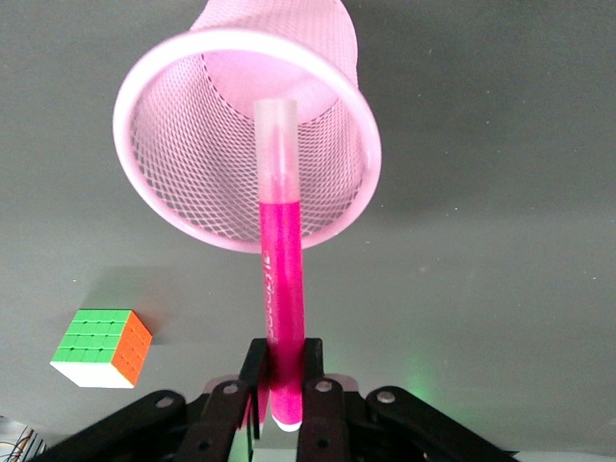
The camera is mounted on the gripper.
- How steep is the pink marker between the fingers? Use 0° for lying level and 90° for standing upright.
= 34°
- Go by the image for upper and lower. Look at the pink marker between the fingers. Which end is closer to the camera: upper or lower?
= upper
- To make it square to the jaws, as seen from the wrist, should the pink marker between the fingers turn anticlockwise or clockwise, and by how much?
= 0°
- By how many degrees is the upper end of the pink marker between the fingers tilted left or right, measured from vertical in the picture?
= 3° left
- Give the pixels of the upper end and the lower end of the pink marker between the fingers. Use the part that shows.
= column 275, row 99 and column 290, row 430
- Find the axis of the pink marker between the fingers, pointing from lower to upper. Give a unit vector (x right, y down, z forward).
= [-0.03, -0.98, -0.21]
